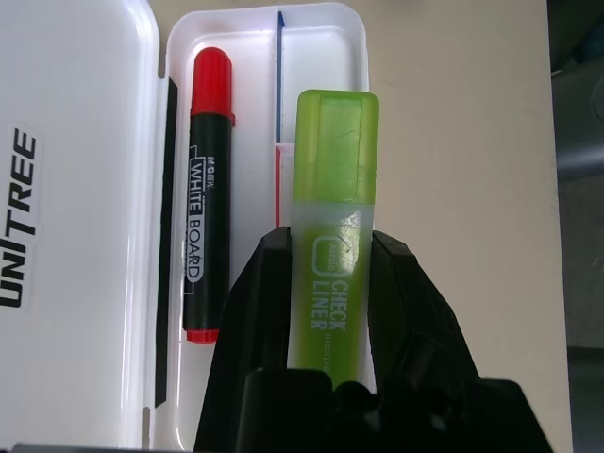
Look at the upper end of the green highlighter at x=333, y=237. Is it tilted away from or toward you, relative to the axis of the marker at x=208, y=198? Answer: Toward me
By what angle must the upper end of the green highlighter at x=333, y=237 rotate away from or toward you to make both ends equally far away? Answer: Turn it 3 deg away from me
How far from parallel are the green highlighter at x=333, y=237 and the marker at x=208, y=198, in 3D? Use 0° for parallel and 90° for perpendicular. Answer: 10 deg
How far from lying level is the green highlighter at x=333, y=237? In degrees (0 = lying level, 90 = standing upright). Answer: 8 deg
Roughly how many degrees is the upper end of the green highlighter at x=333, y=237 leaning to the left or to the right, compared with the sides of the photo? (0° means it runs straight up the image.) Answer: 3 deg to the right
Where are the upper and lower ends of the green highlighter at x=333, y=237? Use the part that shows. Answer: x=339, y=90 and x=326, y=385
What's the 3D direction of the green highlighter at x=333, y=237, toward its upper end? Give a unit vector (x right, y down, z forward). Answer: x=0.04, y=-1.00, z=-0.02
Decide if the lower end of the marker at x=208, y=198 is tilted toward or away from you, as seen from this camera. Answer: Toward me
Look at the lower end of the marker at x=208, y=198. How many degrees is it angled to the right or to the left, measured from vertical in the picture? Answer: 1 deg to the left
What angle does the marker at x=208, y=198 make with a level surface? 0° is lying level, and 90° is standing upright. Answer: 1 deg
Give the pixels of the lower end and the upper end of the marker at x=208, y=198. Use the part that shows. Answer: x=204, y=343 and x=212, y=47
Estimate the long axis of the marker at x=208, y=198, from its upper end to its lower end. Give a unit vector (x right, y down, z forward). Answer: x=0.01, y=0.99, z=-0.15
